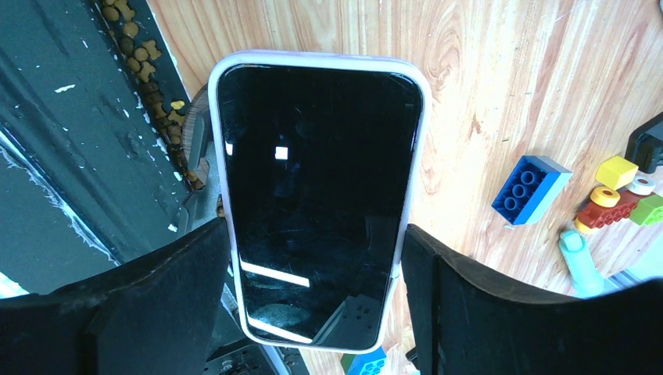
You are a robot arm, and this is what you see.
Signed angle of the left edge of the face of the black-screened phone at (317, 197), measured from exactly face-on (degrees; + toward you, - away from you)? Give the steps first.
Normal (right, down, forward): x=-0.08, y=0.50, z=-0.86
Result: -8
